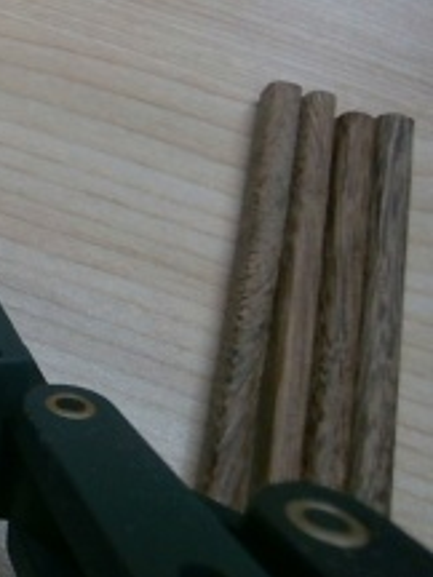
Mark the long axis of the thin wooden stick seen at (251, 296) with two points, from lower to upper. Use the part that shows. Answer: (218, 501) and (284, 84)
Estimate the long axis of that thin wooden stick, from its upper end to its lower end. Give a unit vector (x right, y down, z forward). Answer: [-0.14, 0.88, -0.45]
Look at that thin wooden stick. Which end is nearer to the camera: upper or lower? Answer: lower
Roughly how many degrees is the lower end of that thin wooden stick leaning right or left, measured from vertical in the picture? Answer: left by 9°
